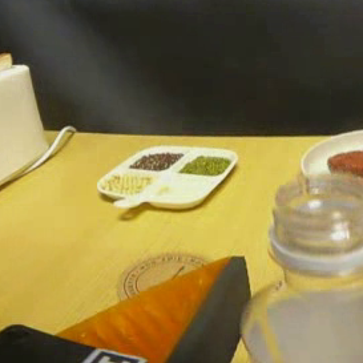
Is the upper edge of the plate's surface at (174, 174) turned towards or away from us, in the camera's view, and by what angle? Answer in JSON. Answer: {"direction": "away", "degrees": 65}
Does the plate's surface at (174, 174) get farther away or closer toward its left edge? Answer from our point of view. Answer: farther away
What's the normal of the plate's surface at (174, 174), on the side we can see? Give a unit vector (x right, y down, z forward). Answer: [-0.19, -0.88, -0.43]
